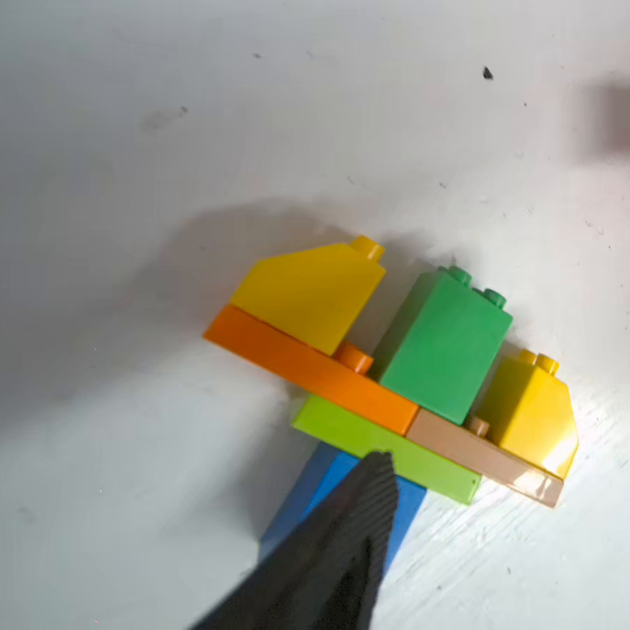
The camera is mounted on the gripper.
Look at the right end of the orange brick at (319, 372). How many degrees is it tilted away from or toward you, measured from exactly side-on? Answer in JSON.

{"direction": "away", "degrees": 8}

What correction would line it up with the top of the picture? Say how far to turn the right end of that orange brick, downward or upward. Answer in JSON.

{"turn": "up", "degrees": 28}

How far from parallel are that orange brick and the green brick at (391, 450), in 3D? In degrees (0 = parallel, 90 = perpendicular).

2°

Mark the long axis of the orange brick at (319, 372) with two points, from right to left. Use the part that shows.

(412, 421) and (215, 317)

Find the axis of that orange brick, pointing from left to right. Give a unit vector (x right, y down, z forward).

x=0.84, y=0.54, z=0.07

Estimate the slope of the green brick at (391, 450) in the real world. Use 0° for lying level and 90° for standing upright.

1°

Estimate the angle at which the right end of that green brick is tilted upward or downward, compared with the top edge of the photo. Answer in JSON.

{"direction": "down", "degrees": 25}

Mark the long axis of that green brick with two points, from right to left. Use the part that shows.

(476, 490) and (301, 408)

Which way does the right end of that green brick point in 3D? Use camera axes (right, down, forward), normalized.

x=0.85, y=0.52, z=0.05

